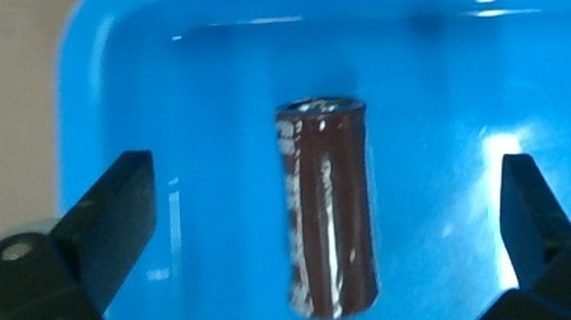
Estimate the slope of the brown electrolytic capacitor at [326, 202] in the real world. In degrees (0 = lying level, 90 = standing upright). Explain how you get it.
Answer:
Ends: upper [319, 98]; lower [334, 319]
Axis, lower to upper (right, down, forward): (-0.09, -0.96, -0.26)
Up: (-0.16, 0.26, -0.95)
Result: 1°
